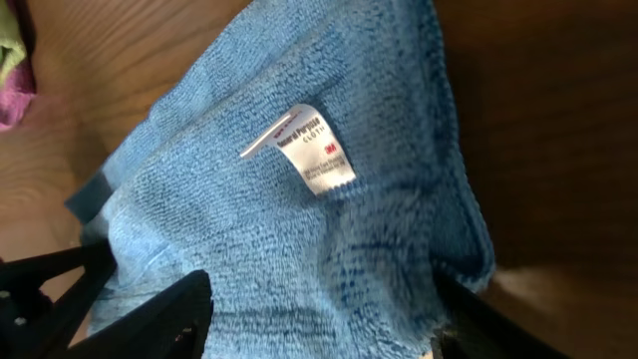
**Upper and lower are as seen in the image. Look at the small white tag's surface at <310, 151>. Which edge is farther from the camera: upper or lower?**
The lower edge

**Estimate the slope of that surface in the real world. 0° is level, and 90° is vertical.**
9°

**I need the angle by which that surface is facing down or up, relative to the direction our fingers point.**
Up by 3°

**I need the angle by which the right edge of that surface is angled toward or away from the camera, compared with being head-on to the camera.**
Toward the camera by 35°

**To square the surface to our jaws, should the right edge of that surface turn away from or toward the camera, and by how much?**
Turn it away from the camera by 32°

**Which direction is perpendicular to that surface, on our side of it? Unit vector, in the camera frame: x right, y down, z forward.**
x=-0.54, y=0.31, z=-0.78

